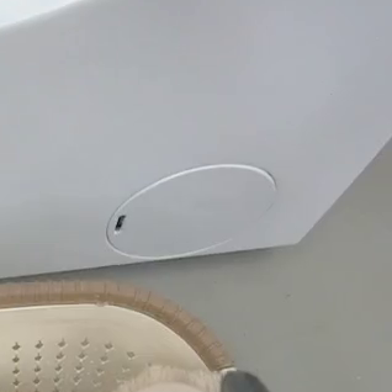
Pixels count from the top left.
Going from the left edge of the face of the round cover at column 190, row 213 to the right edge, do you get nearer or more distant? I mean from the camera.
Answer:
More distant
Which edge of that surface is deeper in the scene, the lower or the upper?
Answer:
Lower
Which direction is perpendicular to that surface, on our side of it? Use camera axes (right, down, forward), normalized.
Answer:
[0.25, 0.83, -0.50]
